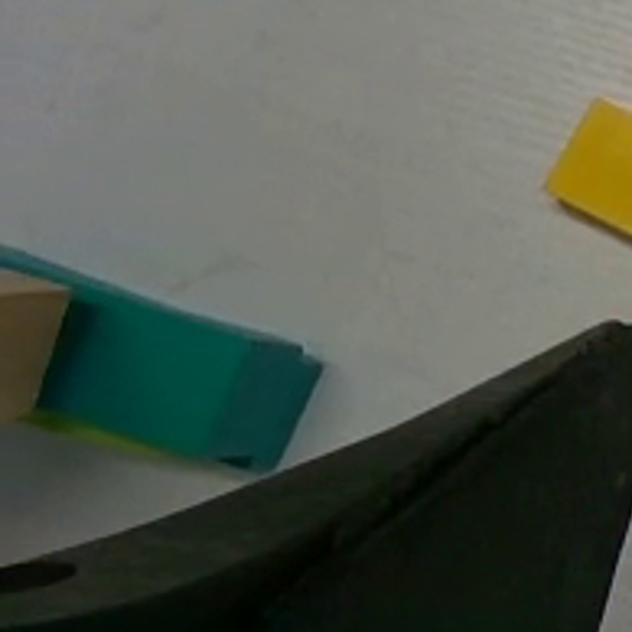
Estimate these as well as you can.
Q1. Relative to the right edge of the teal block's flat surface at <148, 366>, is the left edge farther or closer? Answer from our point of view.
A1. Farther

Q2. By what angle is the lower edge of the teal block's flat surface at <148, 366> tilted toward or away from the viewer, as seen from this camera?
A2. Toward by 1°

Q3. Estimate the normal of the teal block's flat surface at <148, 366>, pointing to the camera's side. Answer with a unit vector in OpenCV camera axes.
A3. (-0.30, -0.05, -0.95)

